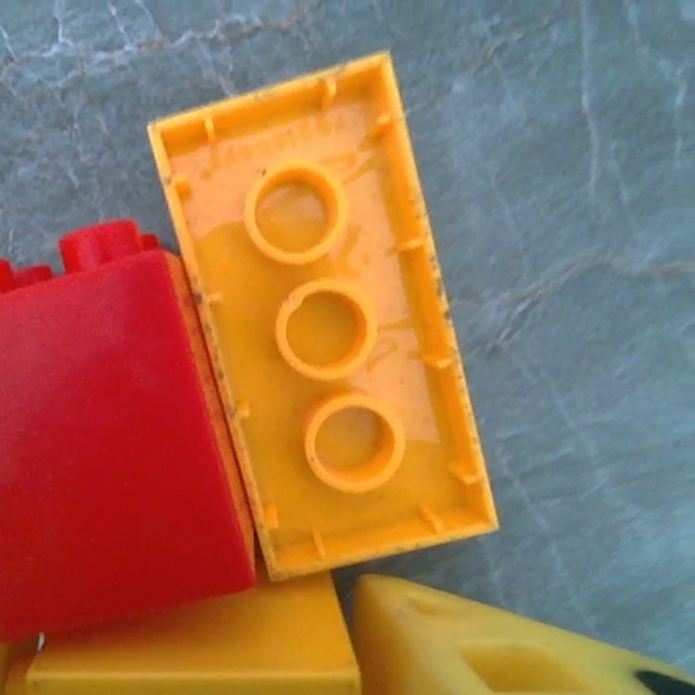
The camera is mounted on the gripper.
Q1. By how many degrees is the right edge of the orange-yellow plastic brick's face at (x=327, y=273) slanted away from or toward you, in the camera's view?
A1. Away from me by 7 deg.

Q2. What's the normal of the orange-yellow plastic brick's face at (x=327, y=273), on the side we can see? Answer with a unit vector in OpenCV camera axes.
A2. (0.15, 0.01, -0.99)

